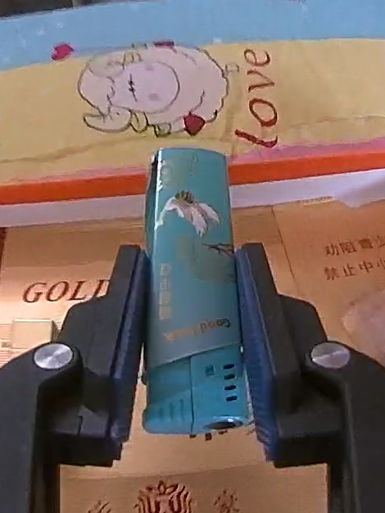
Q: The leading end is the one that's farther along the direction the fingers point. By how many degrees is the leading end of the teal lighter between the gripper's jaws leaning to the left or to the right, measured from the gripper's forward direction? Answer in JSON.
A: {"direction": "left", "degrees": 2}
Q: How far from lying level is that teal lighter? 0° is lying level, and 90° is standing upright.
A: 6°
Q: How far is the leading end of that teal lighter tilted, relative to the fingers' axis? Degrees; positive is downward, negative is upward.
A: -30
